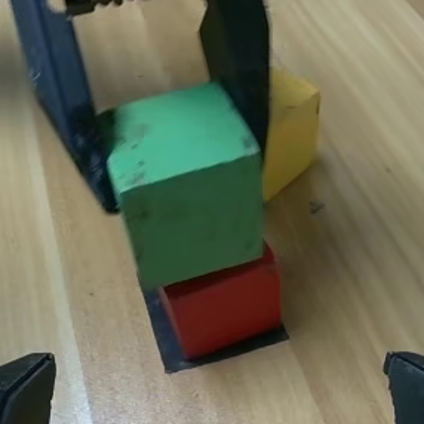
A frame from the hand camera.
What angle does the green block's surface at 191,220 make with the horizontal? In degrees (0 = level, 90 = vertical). 83°.
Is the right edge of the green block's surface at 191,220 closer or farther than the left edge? Farther.
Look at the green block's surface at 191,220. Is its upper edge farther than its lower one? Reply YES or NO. NO
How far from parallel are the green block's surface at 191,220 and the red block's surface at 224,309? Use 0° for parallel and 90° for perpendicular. 2°.
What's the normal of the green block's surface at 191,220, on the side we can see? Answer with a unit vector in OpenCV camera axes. (0.29, 0.56, -0.78)
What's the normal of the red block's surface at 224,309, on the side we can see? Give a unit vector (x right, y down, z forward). (0.32, 0.56, -0.76)
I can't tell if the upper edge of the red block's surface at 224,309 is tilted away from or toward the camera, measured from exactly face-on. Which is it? Toward the camera.
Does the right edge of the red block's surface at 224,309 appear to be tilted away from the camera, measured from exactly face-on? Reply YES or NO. YES
